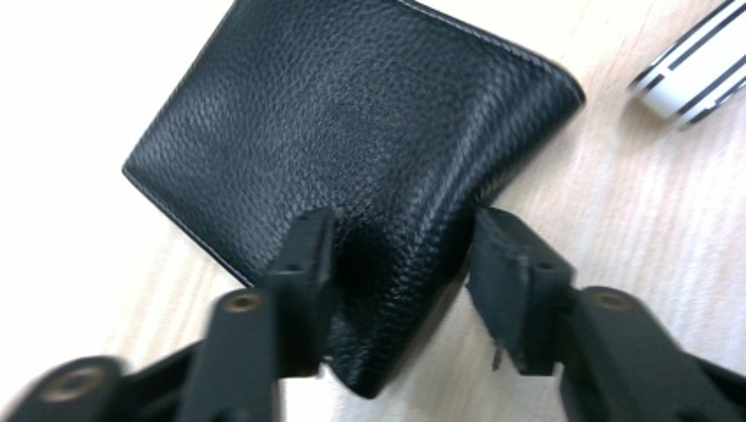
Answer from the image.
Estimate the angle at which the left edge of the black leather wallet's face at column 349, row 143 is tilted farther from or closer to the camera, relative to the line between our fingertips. Farther by 17°.
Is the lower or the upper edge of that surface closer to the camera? Lower.
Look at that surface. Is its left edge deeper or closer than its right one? Deeper.
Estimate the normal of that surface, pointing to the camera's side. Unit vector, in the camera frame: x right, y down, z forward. x=-0.29, y=-0.13, z=-0.95
